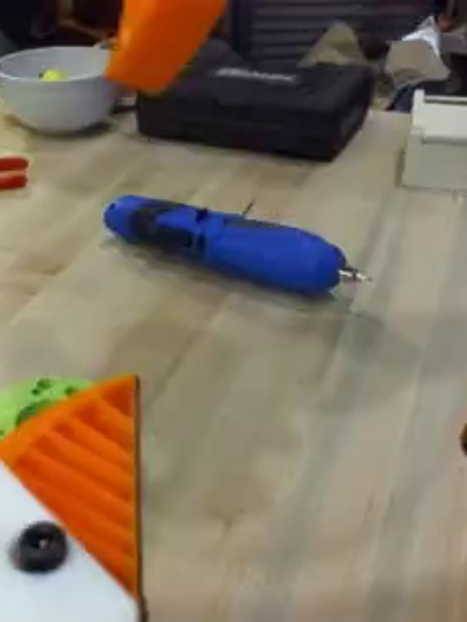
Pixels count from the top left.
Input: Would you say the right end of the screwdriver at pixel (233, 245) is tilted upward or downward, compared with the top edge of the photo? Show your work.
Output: Ends: right (366, 279); left (105, 212)
Result: Down
